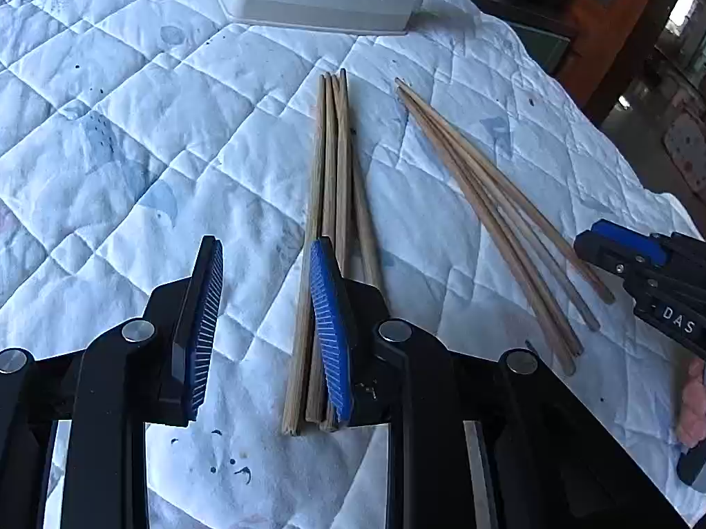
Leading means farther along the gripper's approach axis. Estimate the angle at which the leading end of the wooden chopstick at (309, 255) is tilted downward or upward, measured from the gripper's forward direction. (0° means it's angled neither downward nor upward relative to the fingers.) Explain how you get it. Ends: upper (323, 74); lower (290, 434)
Axis, lower to upper (right, down, forward): (0.01, -0.84, 0.54)
Fingers: (-0.20, -0.52, 0.83)
Result: Up by 26 deg.
